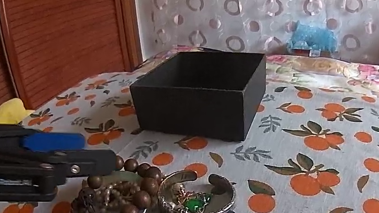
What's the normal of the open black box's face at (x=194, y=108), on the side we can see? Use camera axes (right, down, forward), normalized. [-0.39, 0.47, -0.79]
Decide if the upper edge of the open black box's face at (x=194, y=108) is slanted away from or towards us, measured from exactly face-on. Towards
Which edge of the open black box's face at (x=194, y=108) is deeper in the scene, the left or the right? Left
